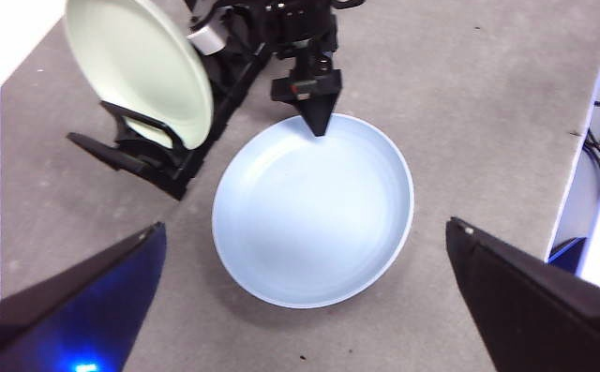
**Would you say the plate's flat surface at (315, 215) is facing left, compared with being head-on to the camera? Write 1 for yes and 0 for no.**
1

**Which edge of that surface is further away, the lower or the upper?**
Upper.

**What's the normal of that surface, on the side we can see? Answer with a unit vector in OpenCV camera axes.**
[-0.32, -0.37, -0.87]

